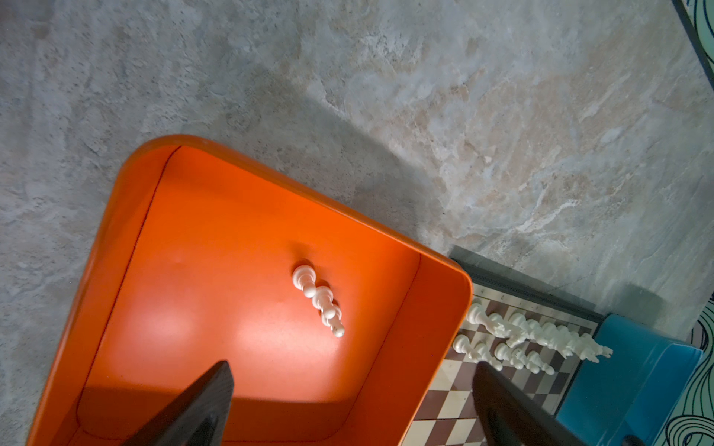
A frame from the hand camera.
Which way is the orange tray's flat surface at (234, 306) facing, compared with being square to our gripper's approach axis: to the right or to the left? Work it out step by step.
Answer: Normal (right, down, forward): x=0.38, y=0.24, z=-0.89
Fingers: x=-0.03, y=-0.43, z=0.90
Result: right
